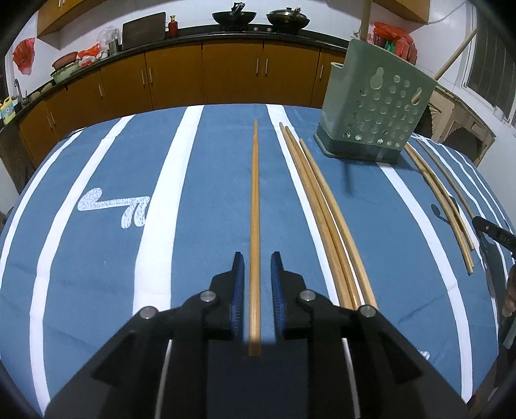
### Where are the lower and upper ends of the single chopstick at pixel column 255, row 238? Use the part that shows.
column 255, row 355 and column 255, row 119

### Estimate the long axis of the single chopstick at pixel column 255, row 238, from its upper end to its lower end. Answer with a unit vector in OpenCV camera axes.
[0.00, 0.77, -0.64]

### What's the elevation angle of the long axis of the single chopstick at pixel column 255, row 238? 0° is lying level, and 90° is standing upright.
1 degree

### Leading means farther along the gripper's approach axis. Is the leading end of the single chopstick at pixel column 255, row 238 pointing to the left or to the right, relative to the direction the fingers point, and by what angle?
0 degrees

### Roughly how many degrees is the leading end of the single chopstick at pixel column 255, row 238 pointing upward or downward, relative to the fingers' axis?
35 degrees upward

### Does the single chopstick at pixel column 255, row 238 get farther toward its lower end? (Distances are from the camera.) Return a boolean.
false

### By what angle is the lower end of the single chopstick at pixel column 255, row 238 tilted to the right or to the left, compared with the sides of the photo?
0 degrees

